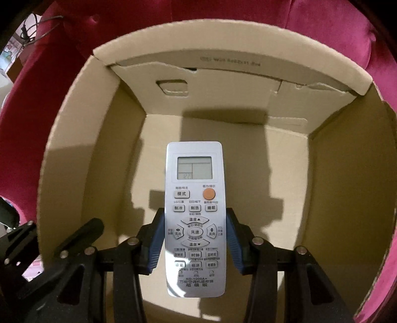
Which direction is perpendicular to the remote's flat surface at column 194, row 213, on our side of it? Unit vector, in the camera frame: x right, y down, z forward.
(-0.02, -0.35, -0.94)

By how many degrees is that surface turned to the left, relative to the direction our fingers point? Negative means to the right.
2

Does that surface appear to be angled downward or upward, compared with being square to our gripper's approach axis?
up

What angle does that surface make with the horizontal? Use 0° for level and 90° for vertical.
11°

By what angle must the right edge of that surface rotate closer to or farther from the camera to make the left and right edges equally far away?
turn it farther from the camera by 2°

